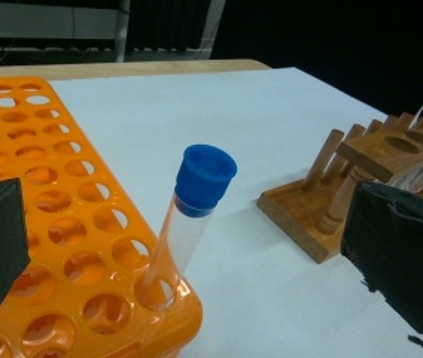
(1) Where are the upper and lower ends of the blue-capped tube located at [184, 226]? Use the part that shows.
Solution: [215, 147] and [151, 309]
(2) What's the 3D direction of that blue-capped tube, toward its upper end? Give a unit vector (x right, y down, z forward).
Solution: [0.30, -0.74, -0.60]
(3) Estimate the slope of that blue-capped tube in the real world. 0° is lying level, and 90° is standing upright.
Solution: 87°.
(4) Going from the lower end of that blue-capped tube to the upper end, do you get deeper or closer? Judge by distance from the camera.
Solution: Closer.
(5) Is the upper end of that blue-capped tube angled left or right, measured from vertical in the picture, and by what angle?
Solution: 22° right.
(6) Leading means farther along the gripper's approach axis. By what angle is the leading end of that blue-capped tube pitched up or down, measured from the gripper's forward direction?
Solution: 66° down.
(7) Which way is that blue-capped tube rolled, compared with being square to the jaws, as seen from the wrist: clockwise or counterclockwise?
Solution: Clockwise.
